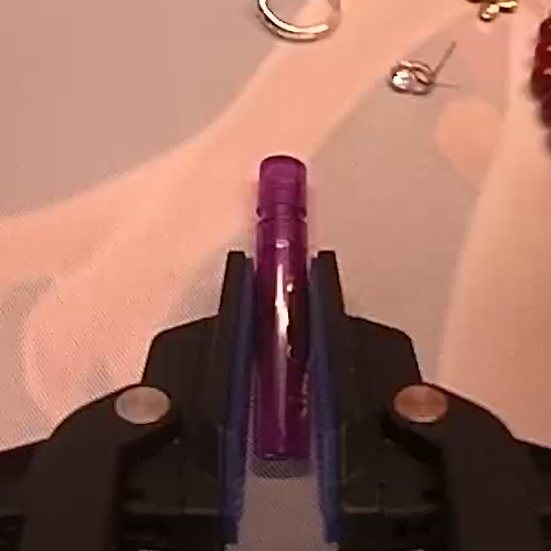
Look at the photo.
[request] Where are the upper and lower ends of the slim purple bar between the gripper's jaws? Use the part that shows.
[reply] <283, 156> and <280, 462>
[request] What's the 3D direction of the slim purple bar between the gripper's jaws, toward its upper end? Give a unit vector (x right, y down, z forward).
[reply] [0.01, -0.93, 0.36]
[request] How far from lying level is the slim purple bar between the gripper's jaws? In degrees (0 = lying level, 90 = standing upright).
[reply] 2°.
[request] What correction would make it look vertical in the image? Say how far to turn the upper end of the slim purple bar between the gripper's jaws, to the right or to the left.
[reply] Turn it left by 1°.
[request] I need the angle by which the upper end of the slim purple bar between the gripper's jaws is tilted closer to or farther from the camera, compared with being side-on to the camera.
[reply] Farther by 19°.
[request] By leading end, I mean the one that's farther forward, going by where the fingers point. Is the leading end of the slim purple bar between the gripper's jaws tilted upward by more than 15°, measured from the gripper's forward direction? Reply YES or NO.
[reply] YES
